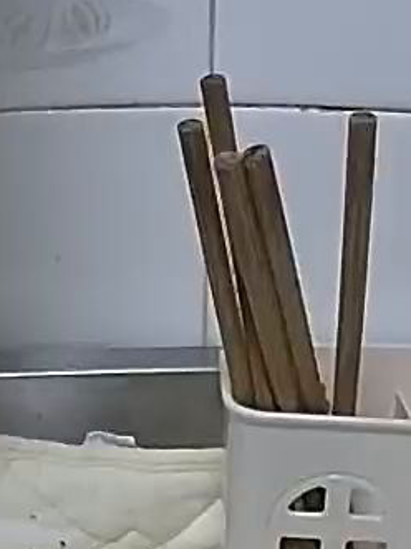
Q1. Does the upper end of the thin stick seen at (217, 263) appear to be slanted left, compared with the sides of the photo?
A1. yep

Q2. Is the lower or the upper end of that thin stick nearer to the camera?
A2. the upper end

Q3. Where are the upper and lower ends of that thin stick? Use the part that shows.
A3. (186, 119) and (248, 407)

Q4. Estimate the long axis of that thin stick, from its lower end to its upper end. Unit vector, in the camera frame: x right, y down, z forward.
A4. [-0.18, -0.79, -0.59]

